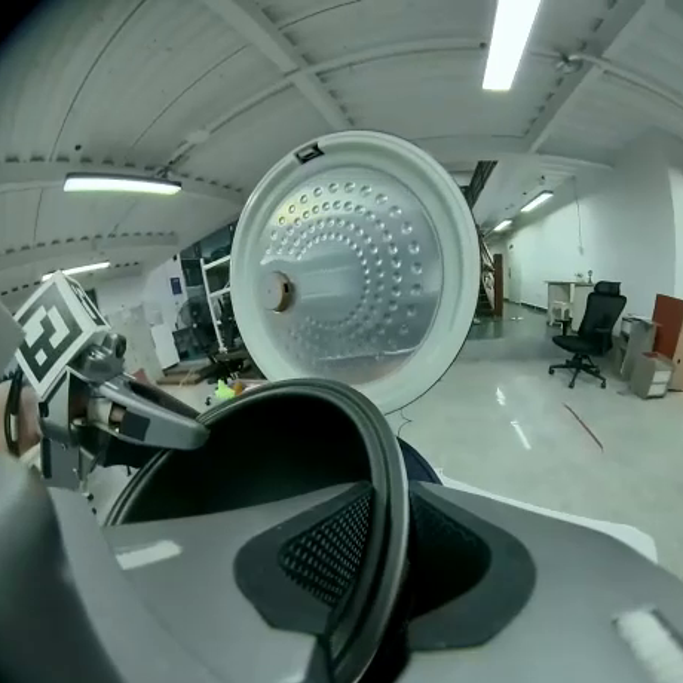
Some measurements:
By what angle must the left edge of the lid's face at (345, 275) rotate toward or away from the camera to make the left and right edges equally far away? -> Turn it toward the camera by 31°
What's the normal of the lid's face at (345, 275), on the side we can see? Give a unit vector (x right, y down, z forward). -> (-0.52, 0.22, -0.82)
